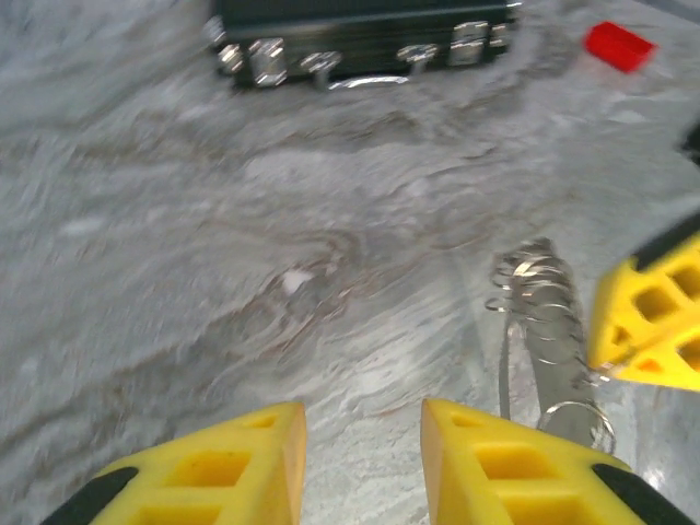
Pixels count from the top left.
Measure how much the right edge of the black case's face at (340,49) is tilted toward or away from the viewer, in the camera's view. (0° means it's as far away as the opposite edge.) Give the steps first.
Normal (right, down, forward): [0.17, 0.79, -0.59]
Result: 10 deg away
